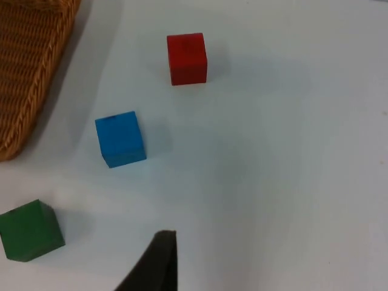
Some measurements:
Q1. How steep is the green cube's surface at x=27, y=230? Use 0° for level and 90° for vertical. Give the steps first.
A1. Normal (right, down, forward): [0.04, -0.37, -0.93]
Up: [0.02, -0.38, -0.93]
Result: 1 degree

